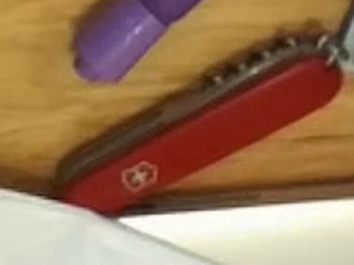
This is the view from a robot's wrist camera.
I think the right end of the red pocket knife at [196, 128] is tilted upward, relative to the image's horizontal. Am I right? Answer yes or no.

Yes

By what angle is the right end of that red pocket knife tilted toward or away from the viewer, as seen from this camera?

Toward by 3°

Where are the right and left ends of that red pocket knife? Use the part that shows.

[339, 48] and [60, 203]

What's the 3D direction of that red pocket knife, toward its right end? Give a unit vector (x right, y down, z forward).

(0.87, -0.49, -0.06)

